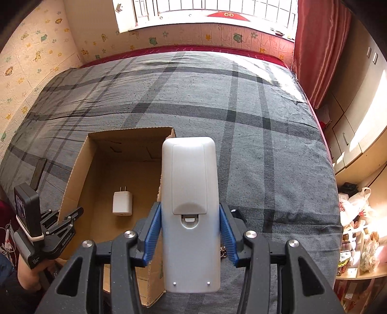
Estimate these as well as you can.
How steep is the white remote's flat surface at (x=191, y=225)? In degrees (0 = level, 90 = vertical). 14°.
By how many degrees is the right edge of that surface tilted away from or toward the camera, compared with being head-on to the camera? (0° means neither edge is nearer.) Toward by 1°.
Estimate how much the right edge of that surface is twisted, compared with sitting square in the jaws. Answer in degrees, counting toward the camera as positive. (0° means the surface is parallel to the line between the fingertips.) 1
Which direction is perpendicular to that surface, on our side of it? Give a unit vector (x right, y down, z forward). (0.01, -0.32, -0.95)
